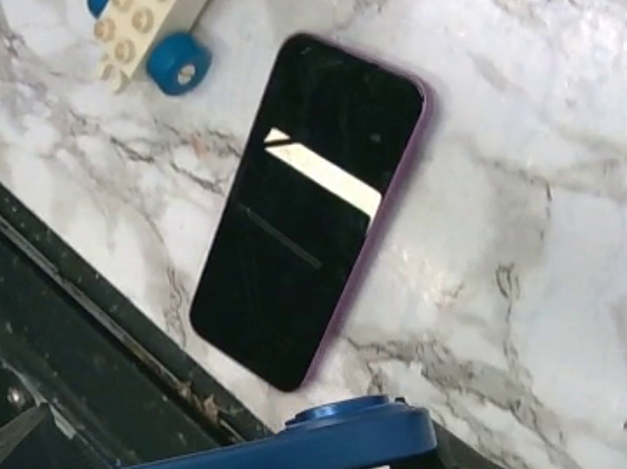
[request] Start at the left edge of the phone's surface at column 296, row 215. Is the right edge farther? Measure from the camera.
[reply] No.
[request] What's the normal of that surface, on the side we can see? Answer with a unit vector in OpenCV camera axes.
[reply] [-0.47, 0.07, -0.88]
